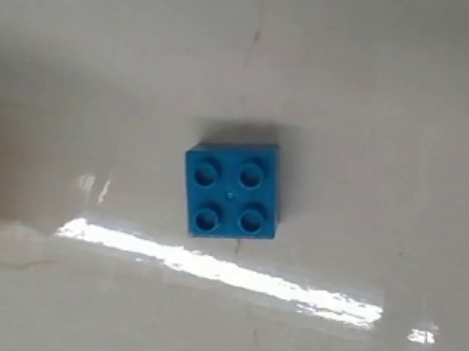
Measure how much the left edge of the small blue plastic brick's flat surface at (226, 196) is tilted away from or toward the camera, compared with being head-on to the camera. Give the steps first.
Normal (right, down, forward): x=-0.16, y=0.17, z=-0.97
Result: 10° away from the camera.
